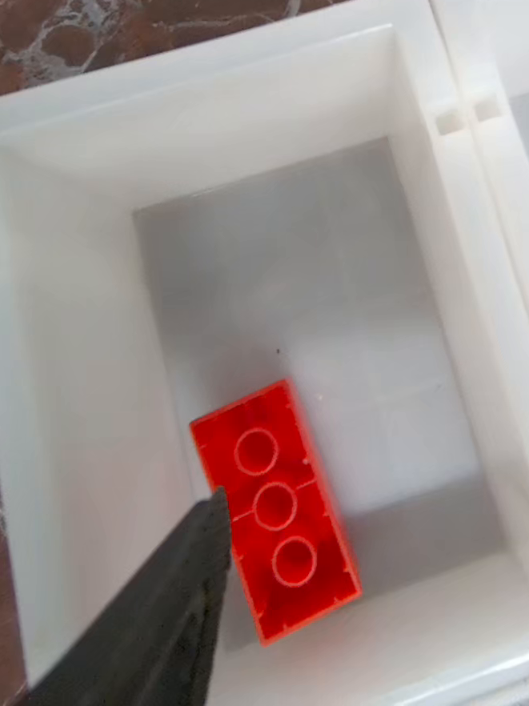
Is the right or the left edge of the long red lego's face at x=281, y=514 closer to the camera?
Right.
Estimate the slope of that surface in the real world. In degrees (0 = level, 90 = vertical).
1°.
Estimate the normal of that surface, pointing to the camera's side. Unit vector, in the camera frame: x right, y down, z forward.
(-0.19, 0.04, -0.98)
